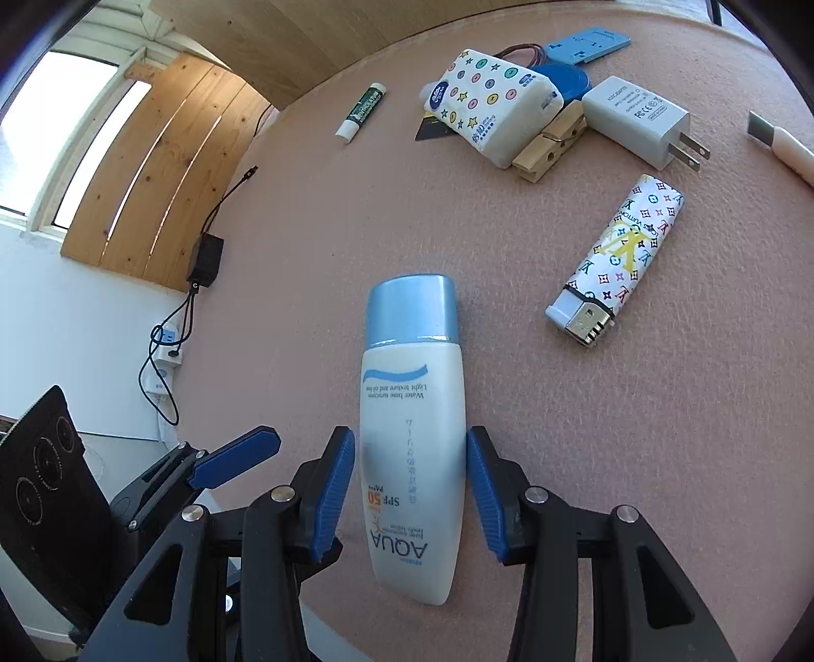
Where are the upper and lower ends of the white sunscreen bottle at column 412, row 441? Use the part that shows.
column 408, row 274 and column 415, row 605
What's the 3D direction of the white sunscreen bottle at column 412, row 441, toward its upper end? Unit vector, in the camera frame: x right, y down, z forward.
x=-0.02, y=-0.98, z=0.20
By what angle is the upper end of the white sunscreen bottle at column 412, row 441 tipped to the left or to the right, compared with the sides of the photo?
1 degree to the left.
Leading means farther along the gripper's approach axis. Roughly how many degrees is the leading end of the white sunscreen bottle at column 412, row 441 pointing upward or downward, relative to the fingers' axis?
68 degrees upward.
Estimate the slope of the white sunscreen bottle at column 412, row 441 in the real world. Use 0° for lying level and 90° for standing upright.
4 degrees.
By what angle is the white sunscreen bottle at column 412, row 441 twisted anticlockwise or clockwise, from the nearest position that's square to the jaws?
1 degree anticlockwise.
